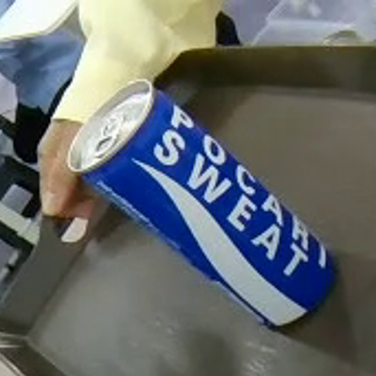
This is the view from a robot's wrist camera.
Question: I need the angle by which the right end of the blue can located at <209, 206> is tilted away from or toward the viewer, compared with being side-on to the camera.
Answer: 27 degrees away from the viewer

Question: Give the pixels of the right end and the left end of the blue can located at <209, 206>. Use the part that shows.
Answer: <315, 308> and <98, 109>

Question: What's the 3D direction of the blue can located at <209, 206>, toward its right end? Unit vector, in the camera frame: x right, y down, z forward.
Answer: x=0.67, y=0.62, z=0.41

